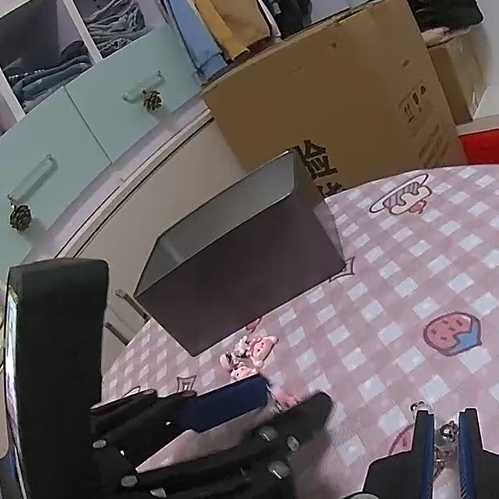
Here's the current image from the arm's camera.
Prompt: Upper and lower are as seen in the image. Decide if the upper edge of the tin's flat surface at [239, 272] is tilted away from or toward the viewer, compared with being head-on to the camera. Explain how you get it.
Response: Normal (right, down, forward): [-0.04, 0.49, -0.87]
Result: Toward the viewer.

